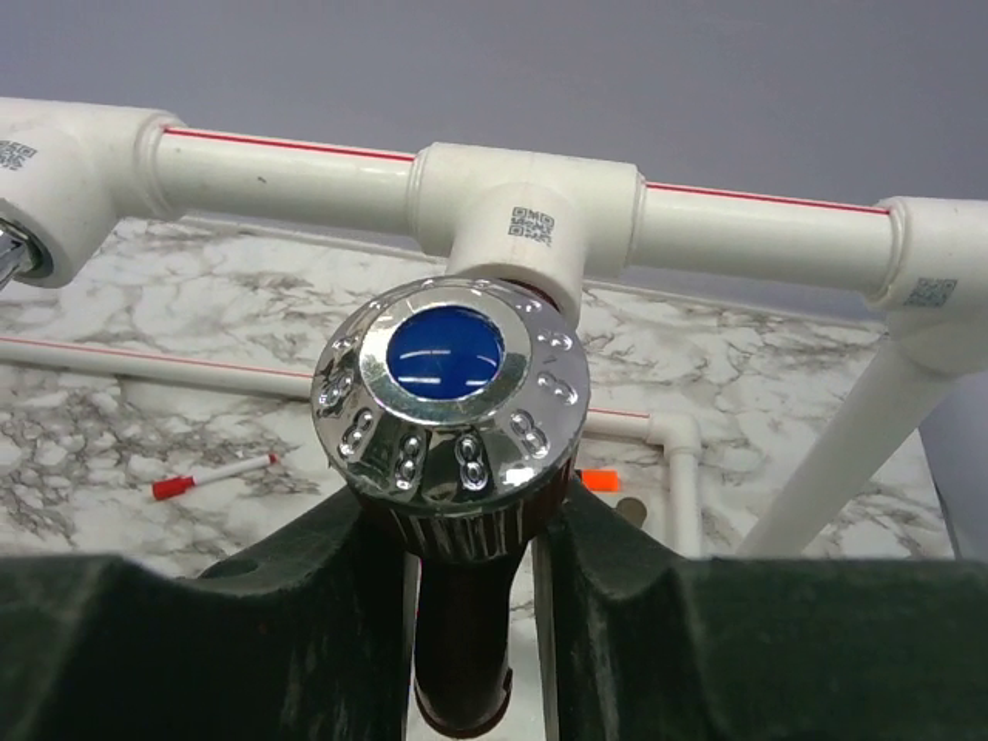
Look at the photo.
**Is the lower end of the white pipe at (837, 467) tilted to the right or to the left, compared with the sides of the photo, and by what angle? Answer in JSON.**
{"direction": "left", "degrees": 40}

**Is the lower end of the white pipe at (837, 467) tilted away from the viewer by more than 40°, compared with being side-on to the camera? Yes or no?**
yes

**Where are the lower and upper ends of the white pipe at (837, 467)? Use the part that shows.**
(754, 566) and (925, 359)

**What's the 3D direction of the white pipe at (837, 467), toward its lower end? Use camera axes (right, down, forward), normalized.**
x=-0.01, y=0.65, z=0.76

